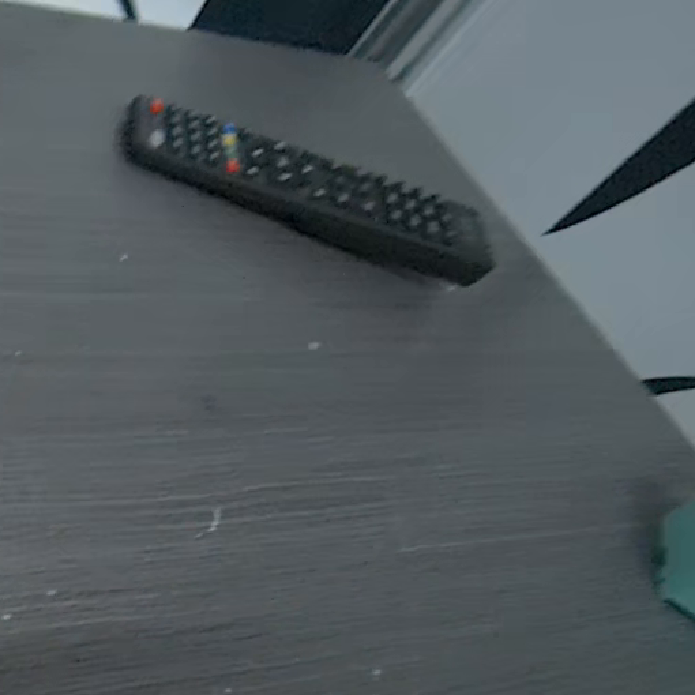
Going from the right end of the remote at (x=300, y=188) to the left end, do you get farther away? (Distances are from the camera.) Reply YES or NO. NO
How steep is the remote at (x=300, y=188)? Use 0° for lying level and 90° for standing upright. 4 degrees
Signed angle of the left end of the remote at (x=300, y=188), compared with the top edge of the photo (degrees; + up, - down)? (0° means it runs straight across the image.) 21
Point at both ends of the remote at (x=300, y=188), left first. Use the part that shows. (x=124, y=119) and (x=494, y=264)
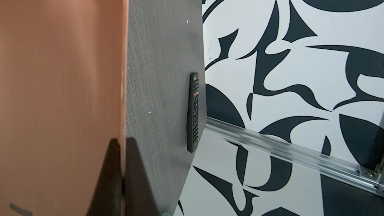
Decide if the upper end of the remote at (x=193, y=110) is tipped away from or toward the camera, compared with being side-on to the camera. toward
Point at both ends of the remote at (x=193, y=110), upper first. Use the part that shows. (x=194, y=72) and (x=191, y=152)
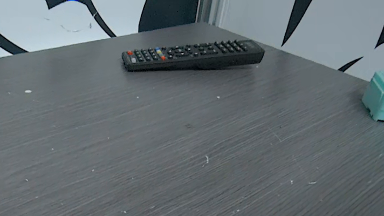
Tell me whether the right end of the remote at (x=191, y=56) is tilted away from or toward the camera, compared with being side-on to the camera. away
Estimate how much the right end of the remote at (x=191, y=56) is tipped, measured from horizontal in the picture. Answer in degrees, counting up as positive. 4
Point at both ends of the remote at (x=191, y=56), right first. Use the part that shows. (x=264, y=51) and (x=122, y=62)
